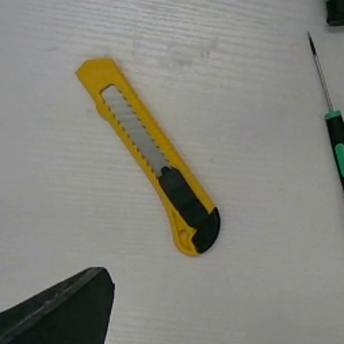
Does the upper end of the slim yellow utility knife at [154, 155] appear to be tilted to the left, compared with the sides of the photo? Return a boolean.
true

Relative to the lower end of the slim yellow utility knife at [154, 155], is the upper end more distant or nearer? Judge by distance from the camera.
more distant

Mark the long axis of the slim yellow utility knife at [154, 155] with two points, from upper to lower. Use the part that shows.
[90, 58] and [214, 245]

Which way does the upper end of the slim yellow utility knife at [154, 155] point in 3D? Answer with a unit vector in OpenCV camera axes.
[-0.55, -0.83, 0.10]

